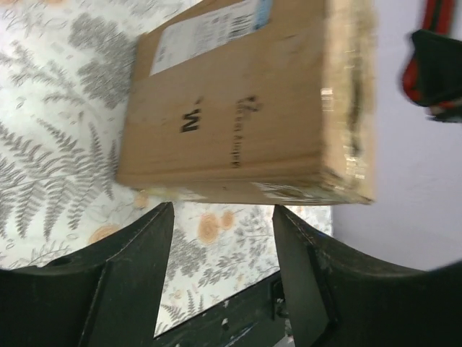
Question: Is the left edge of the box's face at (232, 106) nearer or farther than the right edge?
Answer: Farther

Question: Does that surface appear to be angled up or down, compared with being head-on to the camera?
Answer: Up

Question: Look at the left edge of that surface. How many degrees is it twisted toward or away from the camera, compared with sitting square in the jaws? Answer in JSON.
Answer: {"direction": "away", "degrees": 40}

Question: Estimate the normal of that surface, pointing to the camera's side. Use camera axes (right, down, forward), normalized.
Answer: [-0.62, -0.17, -0.76]

